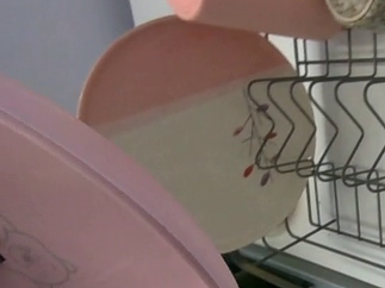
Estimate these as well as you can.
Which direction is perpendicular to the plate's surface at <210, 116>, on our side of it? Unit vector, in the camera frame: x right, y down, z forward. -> (0.33, 0.12, -0.94)
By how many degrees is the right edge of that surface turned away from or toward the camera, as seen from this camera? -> 21° away
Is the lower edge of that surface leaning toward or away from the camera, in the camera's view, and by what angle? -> 5° away
